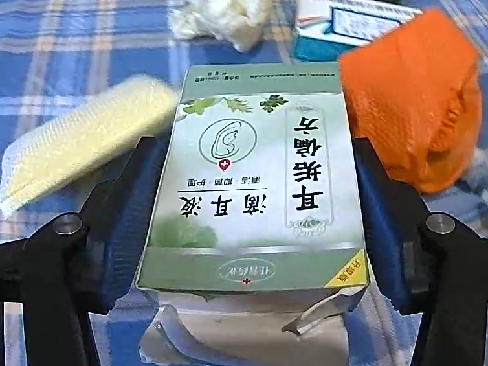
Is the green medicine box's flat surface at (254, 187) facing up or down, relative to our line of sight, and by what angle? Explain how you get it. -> Normal (right, down, forward): (-0.11, -0.55, -0.83)
Result: 33° up
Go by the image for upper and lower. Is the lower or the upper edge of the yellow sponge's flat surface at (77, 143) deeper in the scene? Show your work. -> Normal (right, down, forward): (0.08, -0.45, -0.89)
Result: upper
